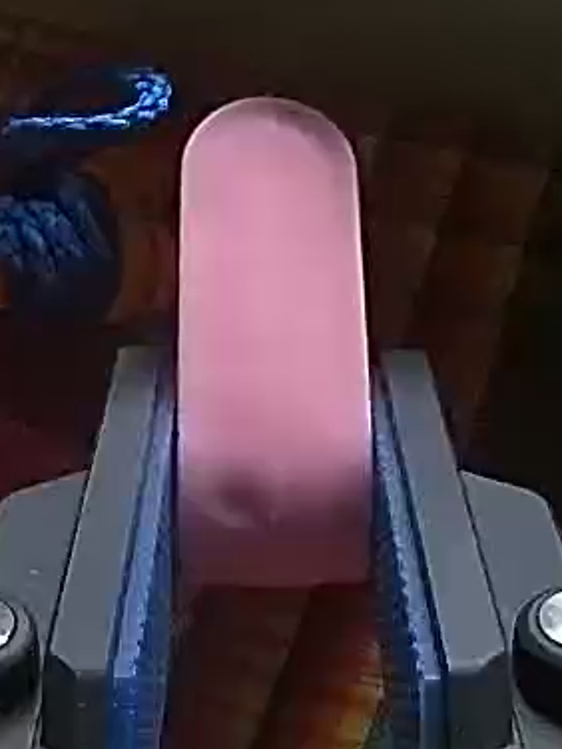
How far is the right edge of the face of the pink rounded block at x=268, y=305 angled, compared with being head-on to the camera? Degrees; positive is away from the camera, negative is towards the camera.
0
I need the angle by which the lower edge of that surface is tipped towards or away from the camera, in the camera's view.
21 degrees towards.
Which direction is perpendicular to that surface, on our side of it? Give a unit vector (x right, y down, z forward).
(0.02, -0.30, -0.95)
